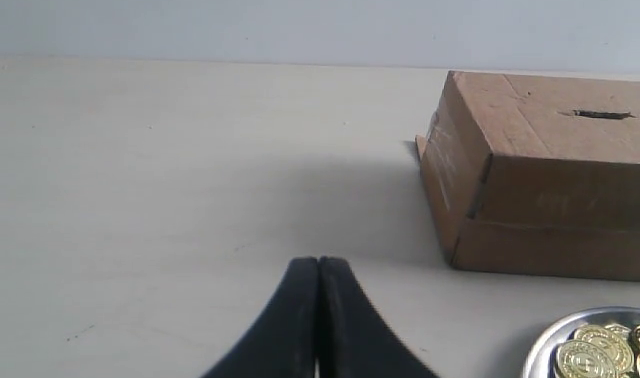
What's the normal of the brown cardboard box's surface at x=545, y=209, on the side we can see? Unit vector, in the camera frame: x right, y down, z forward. [-0.03, 0.60, -0.80]
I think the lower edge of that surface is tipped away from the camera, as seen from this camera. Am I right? yes
